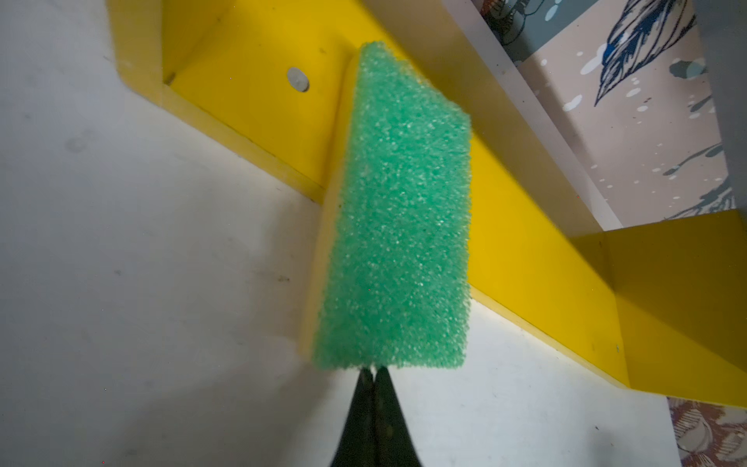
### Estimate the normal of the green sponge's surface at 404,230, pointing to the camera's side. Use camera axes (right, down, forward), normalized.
(0.55, -0.18, -0.82)

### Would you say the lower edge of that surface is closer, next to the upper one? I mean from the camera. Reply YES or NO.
YES

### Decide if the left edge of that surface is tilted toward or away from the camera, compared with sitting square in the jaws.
toward the camera

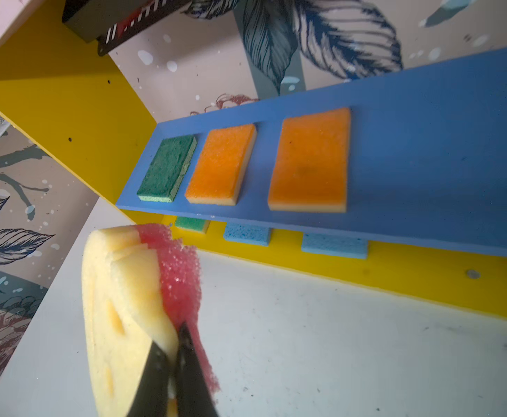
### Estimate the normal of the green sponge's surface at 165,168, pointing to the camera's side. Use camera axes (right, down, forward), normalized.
(-0.26, -0.52, -0.82)

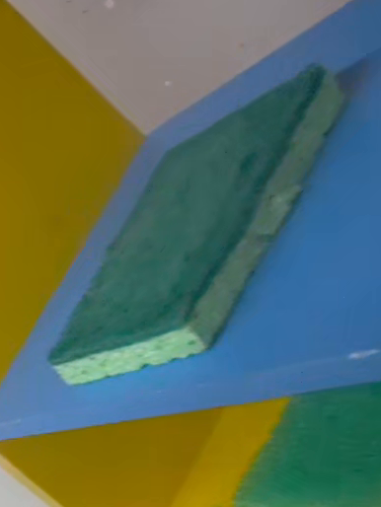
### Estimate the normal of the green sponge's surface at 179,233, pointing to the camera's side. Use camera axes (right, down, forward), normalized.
(-0.62, -0.65, -0.44)

